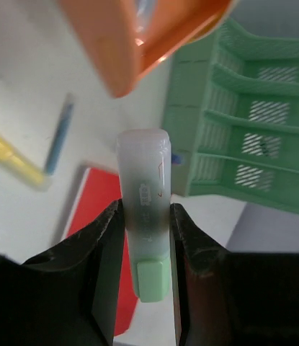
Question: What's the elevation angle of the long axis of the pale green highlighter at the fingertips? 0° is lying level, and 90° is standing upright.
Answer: 4°

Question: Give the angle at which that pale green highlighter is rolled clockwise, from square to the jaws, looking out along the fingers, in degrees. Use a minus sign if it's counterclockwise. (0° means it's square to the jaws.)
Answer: -2

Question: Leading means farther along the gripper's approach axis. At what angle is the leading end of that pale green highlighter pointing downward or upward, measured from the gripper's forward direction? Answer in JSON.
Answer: {"direction": "up", "degrees": 66}

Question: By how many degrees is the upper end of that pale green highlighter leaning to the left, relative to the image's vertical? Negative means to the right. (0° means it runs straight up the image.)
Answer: 4

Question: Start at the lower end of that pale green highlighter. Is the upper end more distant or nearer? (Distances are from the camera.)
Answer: nearer

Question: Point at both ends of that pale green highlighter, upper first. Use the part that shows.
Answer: <141, 129> and <153, 302>

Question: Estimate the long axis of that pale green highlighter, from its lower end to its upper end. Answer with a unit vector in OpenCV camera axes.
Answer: x=-0.05, y=-0.90, z=-0.44

